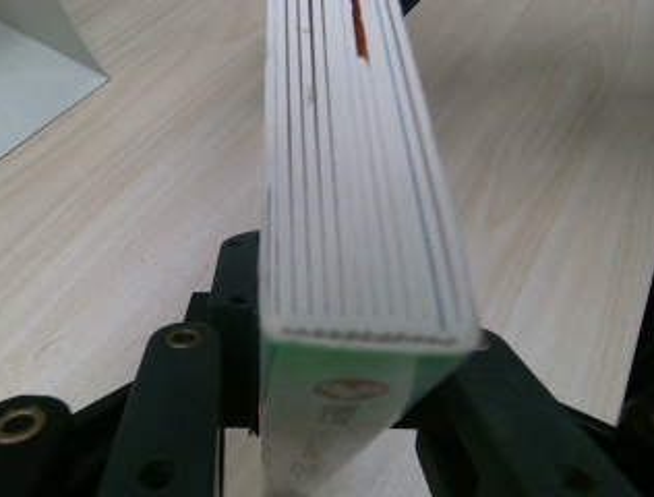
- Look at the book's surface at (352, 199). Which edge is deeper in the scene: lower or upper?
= upper
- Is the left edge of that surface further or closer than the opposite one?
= closer
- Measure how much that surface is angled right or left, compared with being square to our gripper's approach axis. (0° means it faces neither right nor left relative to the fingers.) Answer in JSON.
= {"direction": "right", "degrees": 2}
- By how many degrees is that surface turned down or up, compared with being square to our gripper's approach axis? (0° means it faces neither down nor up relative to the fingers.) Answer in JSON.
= {"direction": "up", "degrees": 45}
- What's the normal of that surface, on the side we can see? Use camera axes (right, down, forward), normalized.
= (0.15, -0.46, -0.87)
